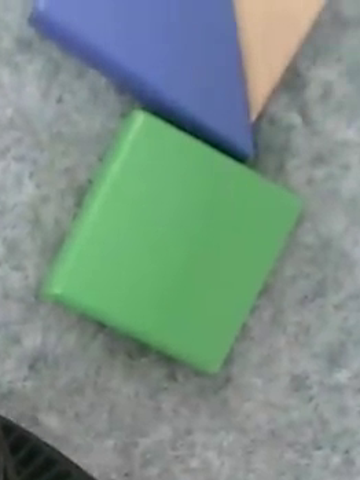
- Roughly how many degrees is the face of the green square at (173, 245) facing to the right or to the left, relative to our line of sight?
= to the right by 25°
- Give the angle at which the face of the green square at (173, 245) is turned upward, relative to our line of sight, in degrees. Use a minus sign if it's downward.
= -4
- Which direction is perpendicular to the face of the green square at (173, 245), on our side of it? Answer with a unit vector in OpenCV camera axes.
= (0.43, 0.05, -0.90)
